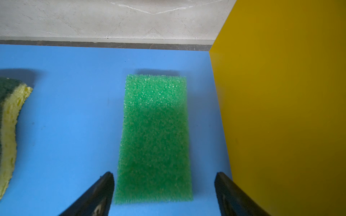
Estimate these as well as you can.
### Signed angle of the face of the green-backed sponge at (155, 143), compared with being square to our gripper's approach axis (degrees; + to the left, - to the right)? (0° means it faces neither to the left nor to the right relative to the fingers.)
-7

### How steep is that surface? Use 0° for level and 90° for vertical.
1 deg

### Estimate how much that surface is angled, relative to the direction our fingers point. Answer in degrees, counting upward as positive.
44

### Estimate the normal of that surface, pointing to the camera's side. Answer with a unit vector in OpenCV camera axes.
(0.16, -0.30, -0.94)

